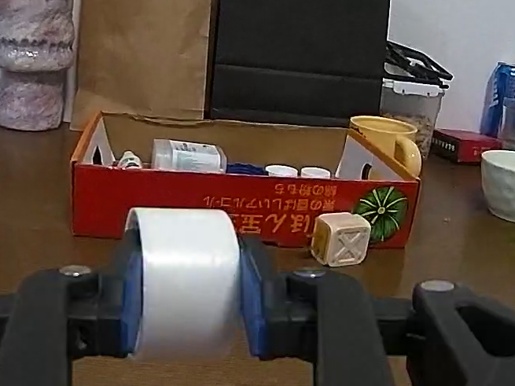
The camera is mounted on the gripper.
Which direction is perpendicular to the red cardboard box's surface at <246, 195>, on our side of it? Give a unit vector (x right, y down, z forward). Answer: [0.16, 0.37, -0.91]
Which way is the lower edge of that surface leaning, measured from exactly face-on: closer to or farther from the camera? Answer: farther
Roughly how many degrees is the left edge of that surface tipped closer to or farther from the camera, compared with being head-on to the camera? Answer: 9 degrees closer
